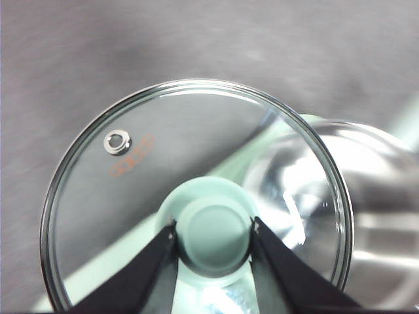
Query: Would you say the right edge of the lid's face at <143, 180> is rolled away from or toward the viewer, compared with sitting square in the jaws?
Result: away
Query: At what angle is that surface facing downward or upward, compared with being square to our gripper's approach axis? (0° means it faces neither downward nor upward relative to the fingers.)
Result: 22 degrees up
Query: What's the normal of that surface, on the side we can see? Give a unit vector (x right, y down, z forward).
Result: x=0.15, y=-0.03, z=-0.99
